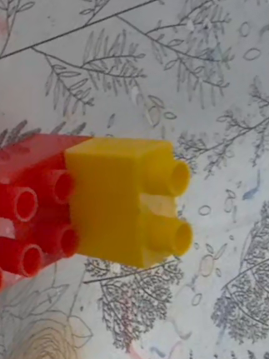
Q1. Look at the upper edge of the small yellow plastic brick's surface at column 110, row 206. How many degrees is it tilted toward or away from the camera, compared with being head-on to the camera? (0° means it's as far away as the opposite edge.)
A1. 20 degrees toward the camera.

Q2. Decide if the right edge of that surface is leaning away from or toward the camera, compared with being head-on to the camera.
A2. Toward the camera.

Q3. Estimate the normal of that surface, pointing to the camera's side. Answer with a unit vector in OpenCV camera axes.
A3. x=-0.44, y=0.28, z=-0.85

